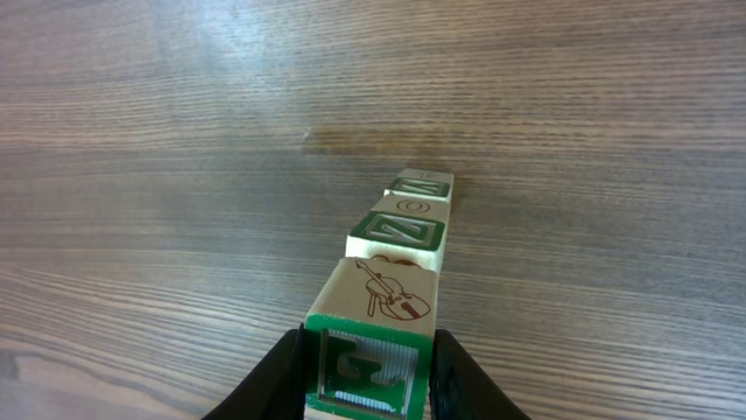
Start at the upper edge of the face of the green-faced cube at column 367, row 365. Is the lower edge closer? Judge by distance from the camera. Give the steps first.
Normal (right, down, forward): (-0.21, 0.14, -0.97)
Result: no

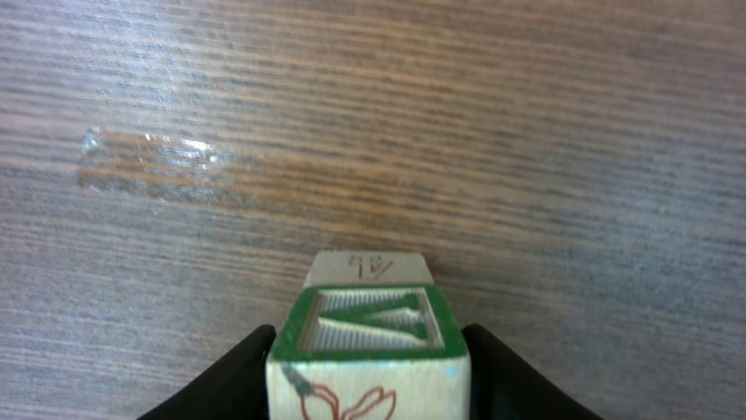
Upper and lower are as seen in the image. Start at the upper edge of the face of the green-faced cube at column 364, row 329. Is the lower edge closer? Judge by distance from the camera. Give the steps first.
Normal (right, down, forward): (0.00, -0.96, -0.29)
Result: yes

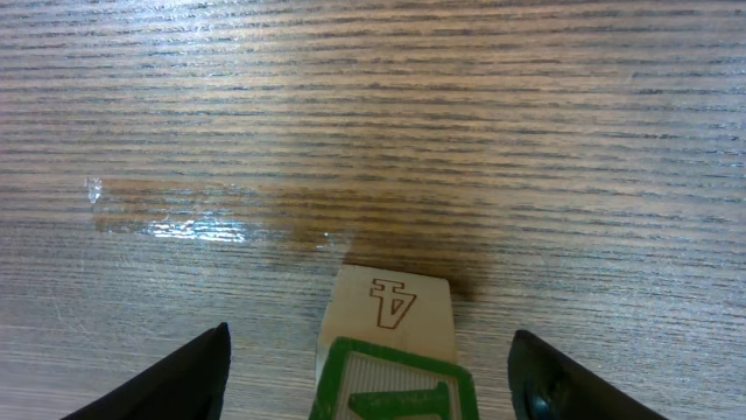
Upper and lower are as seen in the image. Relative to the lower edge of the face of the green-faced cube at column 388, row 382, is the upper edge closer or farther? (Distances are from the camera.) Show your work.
Normal (right, down, forward): (0.08, -0.82, -0.56)
Result: farther

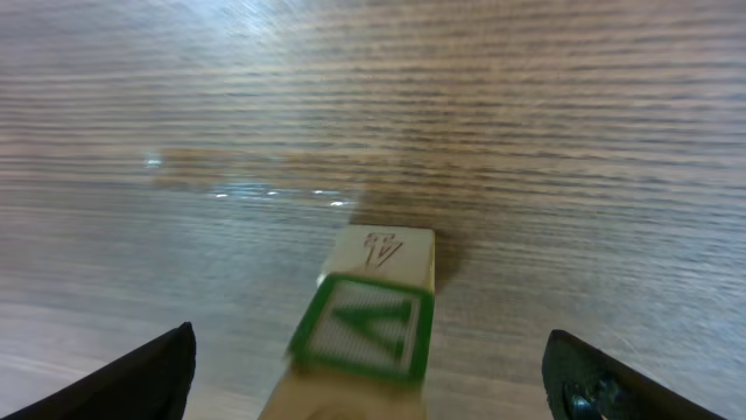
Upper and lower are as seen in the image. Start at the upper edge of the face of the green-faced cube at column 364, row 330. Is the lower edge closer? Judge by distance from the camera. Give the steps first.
Normal (right, down, forward): (-0.06, -0.87, -0.50)
Result: yes

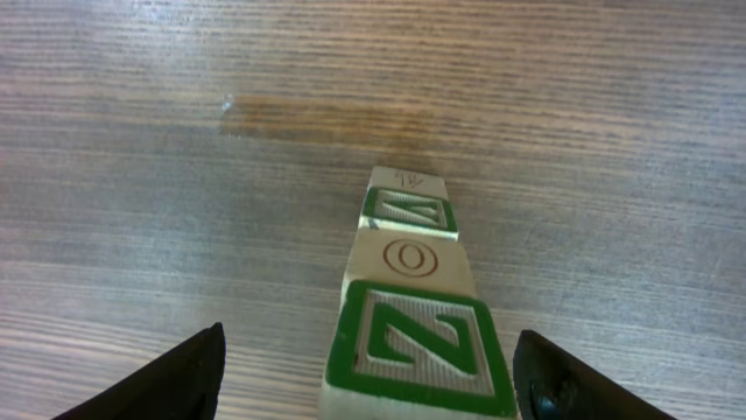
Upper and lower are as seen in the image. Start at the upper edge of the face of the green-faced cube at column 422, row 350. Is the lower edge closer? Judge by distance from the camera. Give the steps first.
Normal (right, down, forward): (0.16, -0.91, -0.39)
Result: yes

